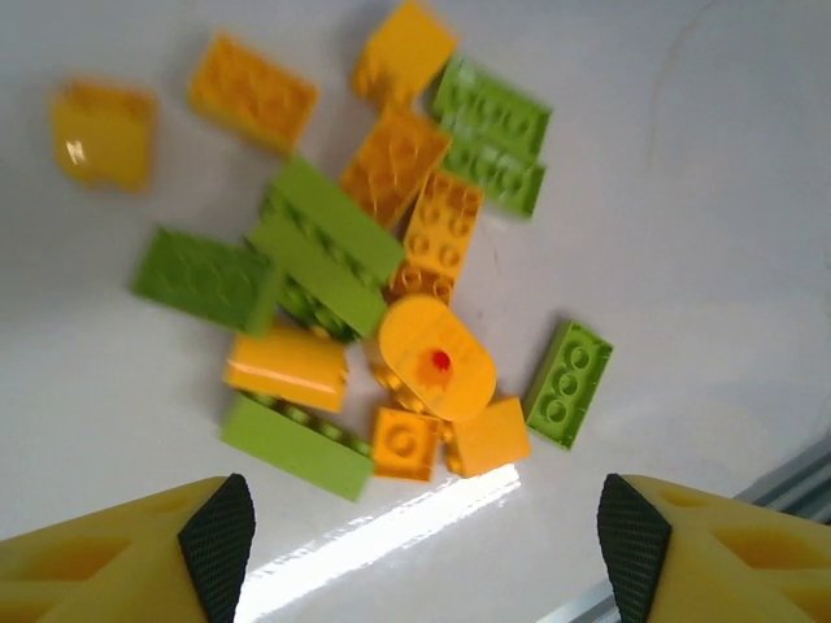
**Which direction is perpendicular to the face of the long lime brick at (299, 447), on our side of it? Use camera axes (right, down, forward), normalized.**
(0.33, -0.05, -0.94)

